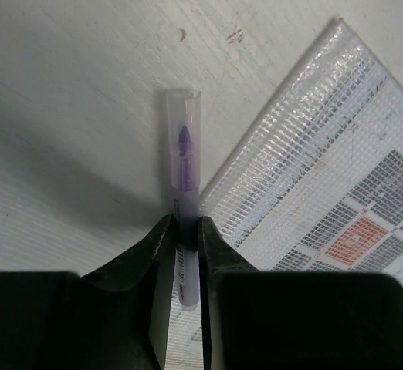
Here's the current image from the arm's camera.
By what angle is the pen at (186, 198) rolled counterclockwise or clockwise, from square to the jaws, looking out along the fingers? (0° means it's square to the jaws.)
0 degrees
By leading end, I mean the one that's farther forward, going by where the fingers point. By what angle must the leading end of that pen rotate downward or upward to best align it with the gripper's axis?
Turn it 66 degrees down
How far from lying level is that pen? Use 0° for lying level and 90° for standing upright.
7 degrees
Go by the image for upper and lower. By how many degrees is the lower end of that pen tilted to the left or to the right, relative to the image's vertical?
1 degree right
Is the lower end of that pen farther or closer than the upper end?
Farther
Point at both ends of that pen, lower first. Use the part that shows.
(188, 310) and (184, 89)
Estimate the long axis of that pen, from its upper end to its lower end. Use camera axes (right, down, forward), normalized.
[-0.01, 0.89, 0.45]
